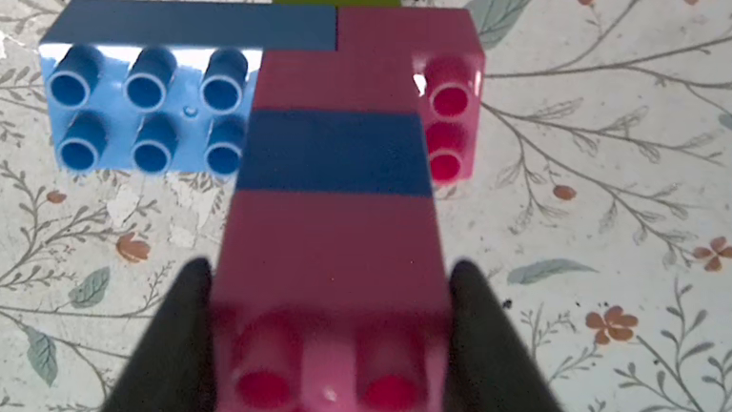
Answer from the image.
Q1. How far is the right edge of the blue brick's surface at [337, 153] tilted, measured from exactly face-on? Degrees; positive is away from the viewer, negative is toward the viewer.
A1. 4

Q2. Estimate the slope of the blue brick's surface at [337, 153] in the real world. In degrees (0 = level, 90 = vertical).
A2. 90°

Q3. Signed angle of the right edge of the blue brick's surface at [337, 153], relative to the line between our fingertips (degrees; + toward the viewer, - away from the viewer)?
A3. -2

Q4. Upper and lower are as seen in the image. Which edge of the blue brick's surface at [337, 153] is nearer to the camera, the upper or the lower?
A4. lower

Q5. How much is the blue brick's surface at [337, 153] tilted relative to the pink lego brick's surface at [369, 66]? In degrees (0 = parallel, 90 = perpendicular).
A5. 1°

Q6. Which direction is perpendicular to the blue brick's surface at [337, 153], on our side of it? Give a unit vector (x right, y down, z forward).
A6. x=0.06, y=-0.73, z=-0.68

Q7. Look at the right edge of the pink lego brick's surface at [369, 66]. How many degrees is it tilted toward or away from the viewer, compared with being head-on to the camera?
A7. away by 6°

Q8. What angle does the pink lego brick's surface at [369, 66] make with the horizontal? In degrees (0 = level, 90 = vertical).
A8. 90°

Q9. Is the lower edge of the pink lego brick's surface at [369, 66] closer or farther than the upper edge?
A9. closer

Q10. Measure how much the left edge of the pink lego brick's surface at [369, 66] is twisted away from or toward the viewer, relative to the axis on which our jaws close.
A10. toward by 2°

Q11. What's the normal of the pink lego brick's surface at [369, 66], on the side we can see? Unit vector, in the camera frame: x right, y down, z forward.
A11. x=0.06, y=-0.72, z=-0.69

